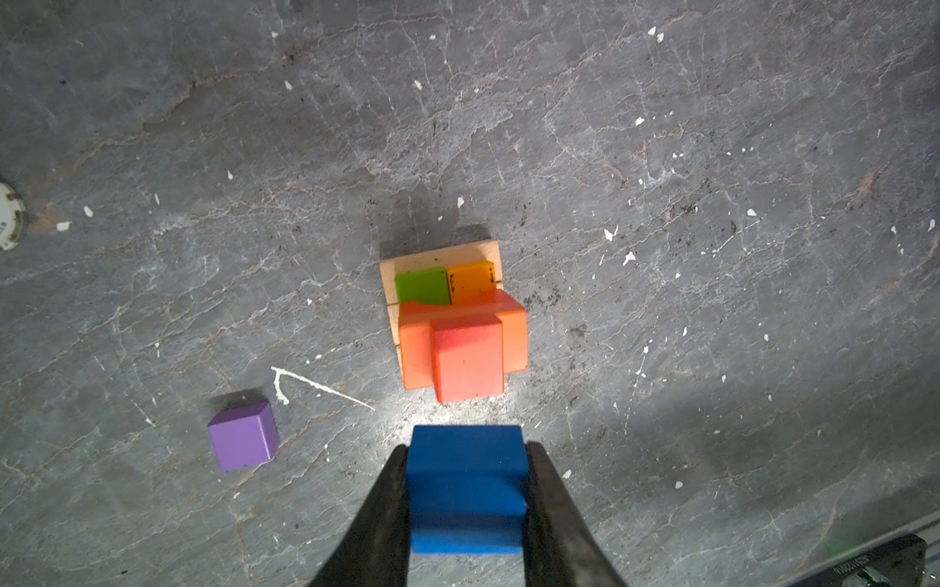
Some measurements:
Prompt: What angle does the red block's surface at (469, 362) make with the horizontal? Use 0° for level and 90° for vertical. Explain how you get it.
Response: Normal (right, down, forward): [0.20, 0.22, -0.95]
Up: [0.20, 0.21, -0.96]
Result: 0°

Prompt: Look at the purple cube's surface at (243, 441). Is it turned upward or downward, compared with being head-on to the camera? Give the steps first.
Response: Normal (right, down, forward): [0.20, 0.21, -0.96]
Result: Downward

